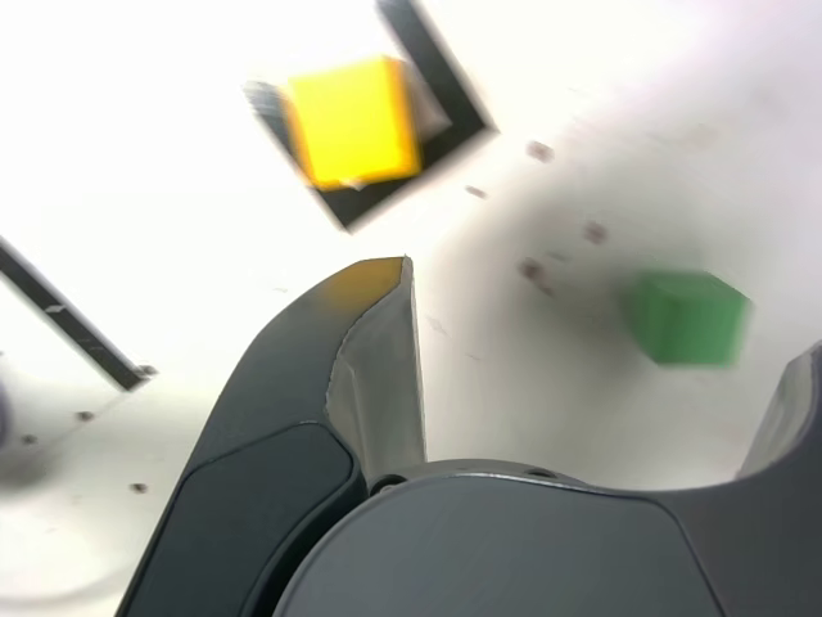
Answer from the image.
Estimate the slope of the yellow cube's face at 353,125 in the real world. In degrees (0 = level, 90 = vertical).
4°

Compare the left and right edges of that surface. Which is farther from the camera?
Left

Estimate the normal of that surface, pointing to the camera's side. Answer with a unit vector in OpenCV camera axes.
(-0.10, 0.43, -0.90)

